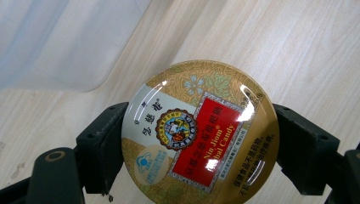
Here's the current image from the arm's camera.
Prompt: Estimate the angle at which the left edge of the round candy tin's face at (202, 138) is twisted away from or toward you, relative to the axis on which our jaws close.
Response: 2° away

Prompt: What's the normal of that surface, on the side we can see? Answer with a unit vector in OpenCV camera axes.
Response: [-0.04, 0.04, -1.00]

